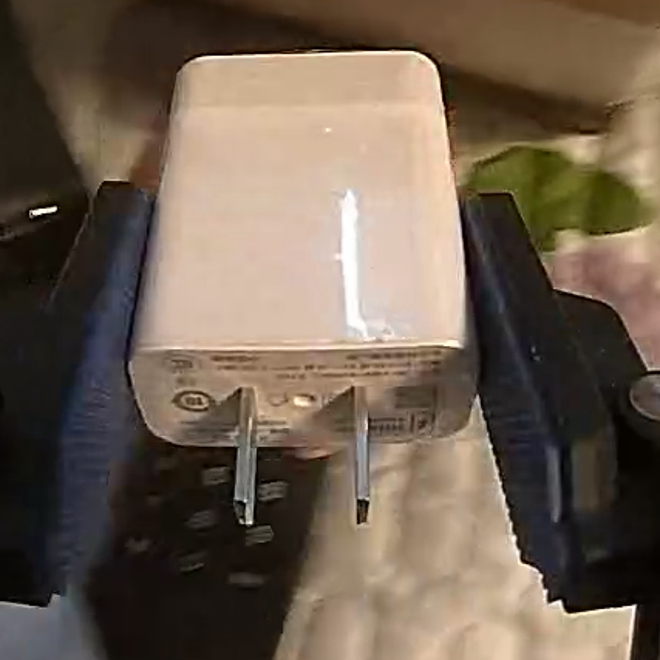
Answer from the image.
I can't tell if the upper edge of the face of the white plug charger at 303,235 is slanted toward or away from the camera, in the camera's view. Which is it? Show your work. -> Normal (right, down, forward): (-0.03, -0.57, -0.82)
Result: away
